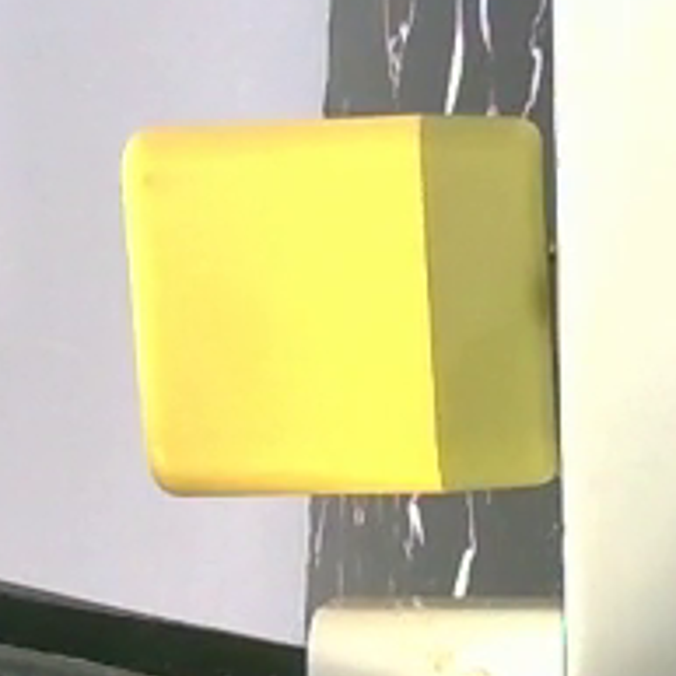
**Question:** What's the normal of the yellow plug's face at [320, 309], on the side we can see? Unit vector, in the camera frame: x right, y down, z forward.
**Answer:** (-0.25, -0.05, -0.97)

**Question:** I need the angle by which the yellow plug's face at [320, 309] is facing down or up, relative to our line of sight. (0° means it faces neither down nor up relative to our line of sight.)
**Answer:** up by 4°

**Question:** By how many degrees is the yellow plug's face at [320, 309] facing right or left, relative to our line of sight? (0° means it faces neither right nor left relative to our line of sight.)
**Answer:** left by 15°

